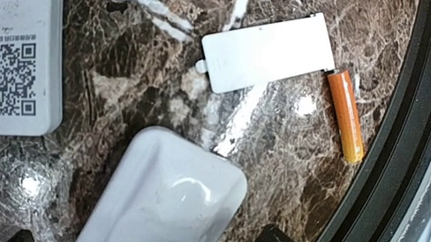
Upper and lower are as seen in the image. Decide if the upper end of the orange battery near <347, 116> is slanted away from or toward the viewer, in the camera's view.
Toward the viewer
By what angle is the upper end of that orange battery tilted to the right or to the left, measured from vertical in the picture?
To the left by 11 deg
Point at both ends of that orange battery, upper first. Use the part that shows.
<337, 71> and <355, 162>
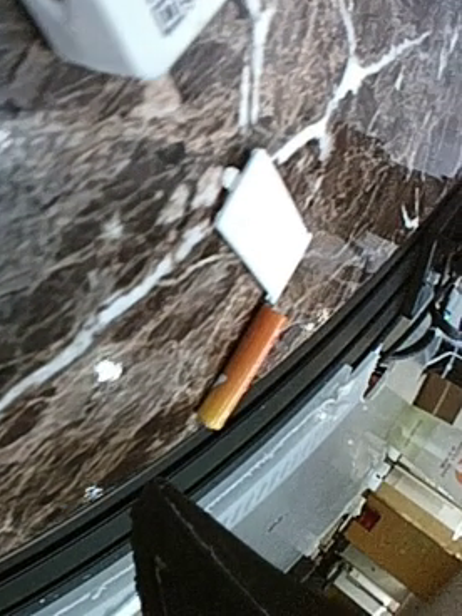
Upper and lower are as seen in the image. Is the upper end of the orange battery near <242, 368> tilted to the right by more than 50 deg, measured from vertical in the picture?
No
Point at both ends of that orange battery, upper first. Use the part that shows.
<276, 309> and <206, 425>
